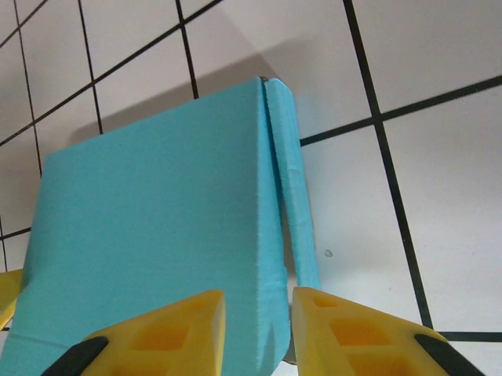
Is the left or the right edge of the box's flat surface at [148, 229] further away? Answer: Left
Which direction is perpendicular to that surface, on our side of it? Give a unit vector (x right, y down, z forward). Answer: (-0.49, -0.19, -0.85)
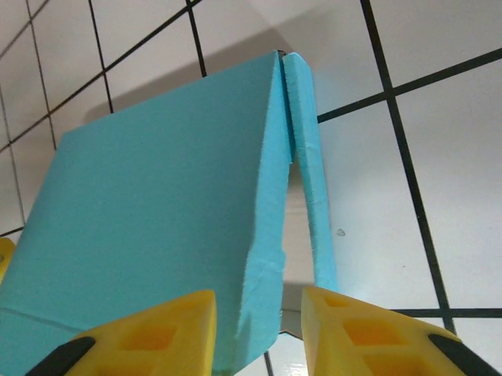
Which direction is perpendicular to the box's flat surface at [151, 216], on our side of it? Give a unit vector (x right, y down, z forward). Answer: (-0.54, -0.37, -0.76)
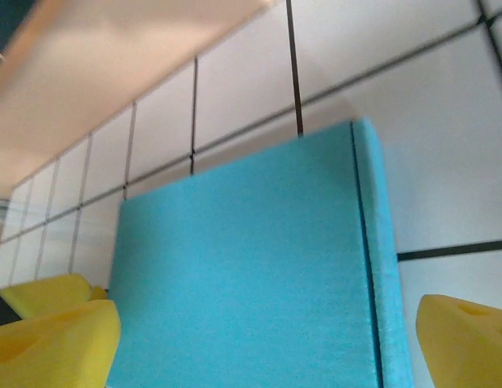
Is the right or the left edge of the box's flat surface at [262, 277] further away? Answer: Left
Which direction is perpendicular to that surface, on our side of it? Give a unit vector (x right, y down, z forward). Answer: (-0.63, -0.24, -0.74)
